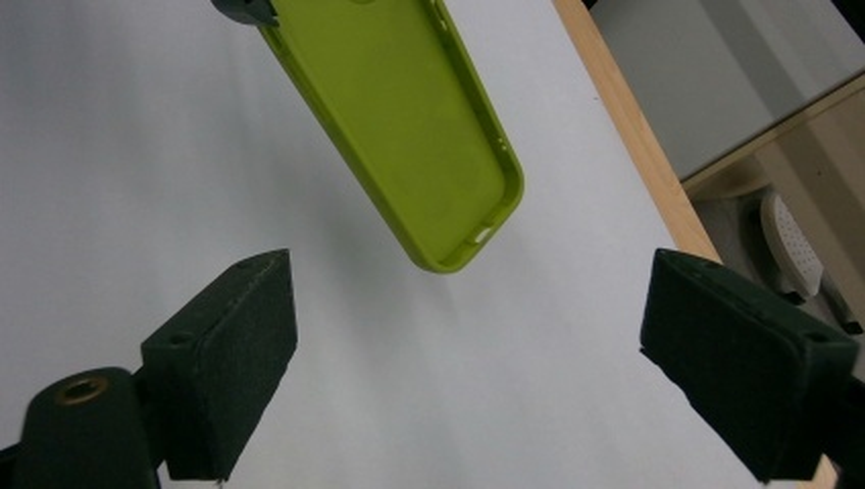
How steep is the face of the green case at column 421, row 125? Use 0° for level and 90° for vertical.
27 degrees
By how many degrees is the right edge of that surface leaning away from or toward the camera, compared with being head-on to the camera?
35 degrees away from the camera
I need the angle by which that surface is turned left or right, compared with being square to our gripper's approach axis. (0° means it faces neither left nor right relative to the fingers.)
36 degrees right
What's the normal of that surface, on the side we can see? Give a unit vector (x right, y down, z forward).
x=0.59, y=0.04, z=-0.81
